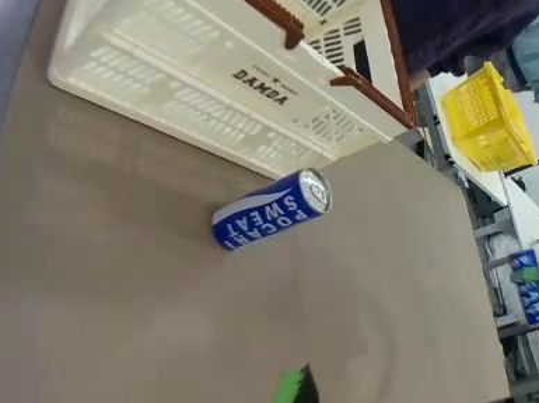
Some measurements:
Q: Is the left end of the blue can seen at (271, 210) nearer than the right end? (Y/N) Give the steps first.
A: Ends: left (214, 236); right (328, 185)
Axis, right to left (right, down, forward): (-0.76, 0.34, 0.56)
Result: N
